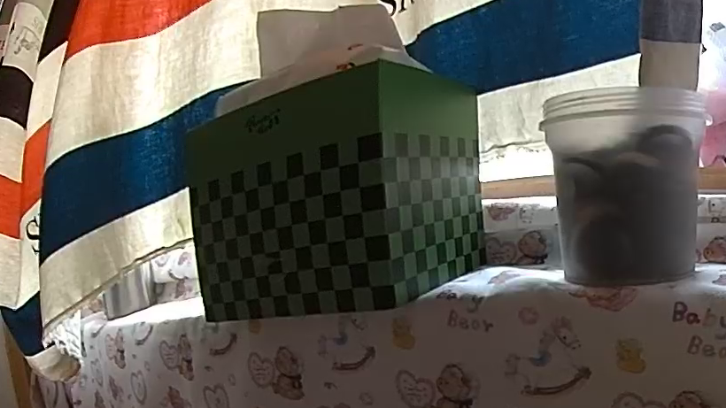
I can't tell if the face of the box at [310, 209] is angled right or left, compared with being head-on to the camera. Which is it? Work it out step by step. Normal (right, down, forward): x=-0.57, y=0.08, z=-0.82
Result: left
